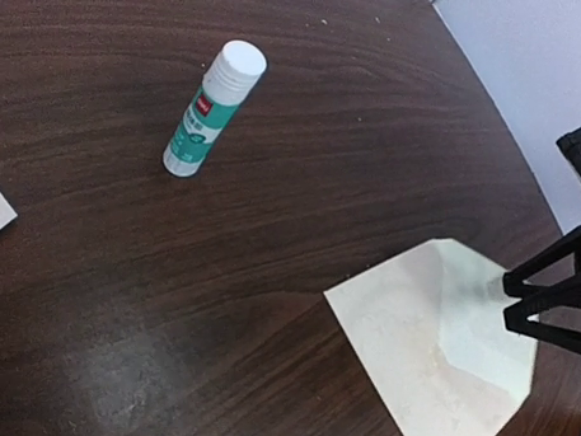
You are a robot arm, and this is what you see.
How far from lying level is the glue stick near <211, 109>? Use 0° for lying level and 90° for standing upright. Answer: 88 degrees
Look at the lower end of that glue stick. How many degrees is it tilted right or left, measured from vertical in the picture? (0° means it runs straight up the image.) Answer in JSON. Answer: {"direction": "left", "degrees": 31}
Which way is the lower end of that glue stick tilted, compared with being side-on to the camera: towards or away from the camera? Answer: away
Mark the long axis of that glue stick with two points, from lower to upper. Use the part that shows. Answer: <174, 175> and <252, 45>
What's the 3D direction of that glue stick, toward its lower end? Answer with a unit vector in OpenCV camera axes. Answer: [-0.50, 0.49, 0.72]
